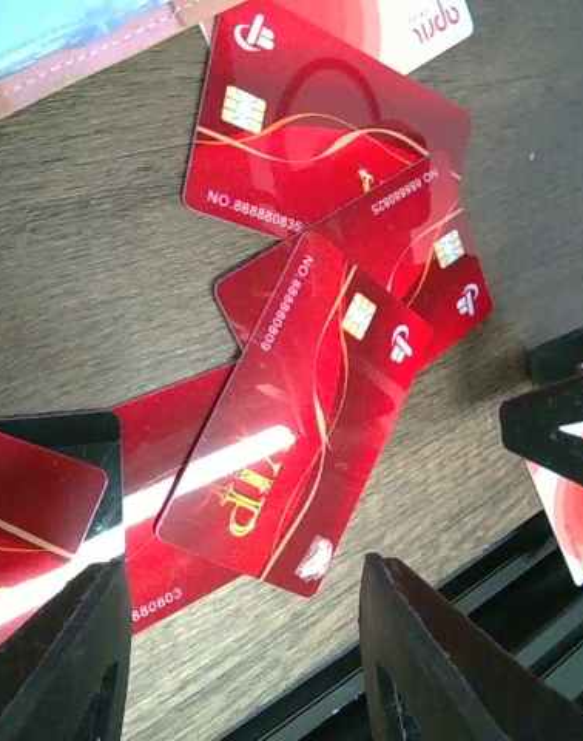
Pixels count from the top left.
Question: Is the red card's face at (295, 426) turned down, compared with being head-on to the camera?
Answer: yep

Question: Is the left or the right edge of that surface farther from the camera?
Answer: the right edge

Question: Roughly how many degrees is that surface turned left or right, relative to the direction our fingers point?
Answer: 31° right

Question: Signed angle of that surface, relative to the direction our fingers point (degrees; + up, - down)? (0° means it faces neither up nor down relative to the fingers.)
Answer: 18

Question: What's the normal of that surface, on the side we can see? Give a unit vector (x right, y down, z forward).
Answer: (0.56, 0.09, -0.83)

